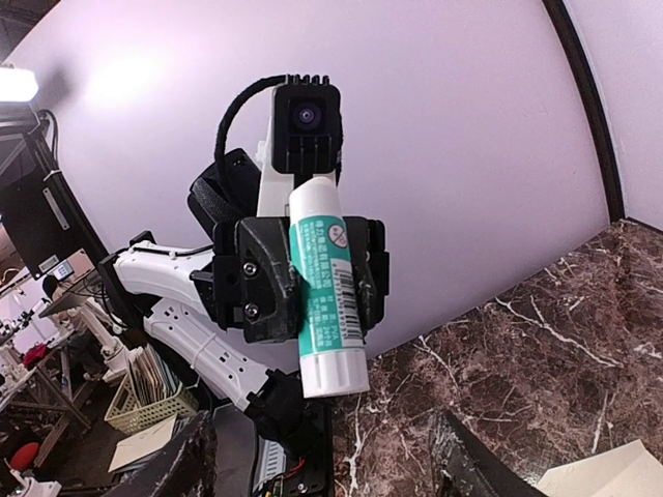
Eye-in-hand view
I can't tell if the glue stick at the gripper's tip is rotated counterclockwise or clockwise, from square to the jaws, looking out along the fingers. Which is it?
CCW.
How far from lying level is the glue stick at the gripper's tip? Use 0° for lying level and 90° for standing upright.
49 degrees.
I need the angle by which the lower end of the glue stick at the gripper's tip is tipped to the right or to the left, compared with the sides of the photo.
7 degrees right.
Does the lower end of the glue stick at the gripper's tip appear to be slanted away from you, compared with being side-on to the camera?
No.
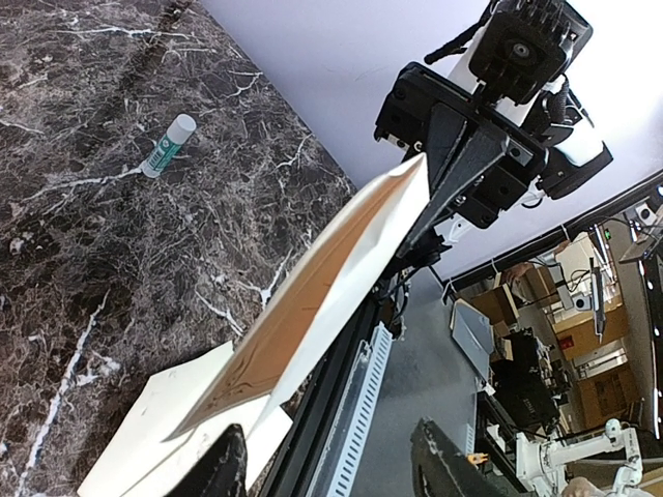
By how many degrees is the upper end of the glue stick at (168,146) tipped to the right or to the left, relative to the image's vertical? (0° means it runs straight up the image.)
37 degrees right.
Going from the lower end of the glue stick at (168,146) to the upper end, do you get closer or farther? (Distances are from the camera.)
Closer.
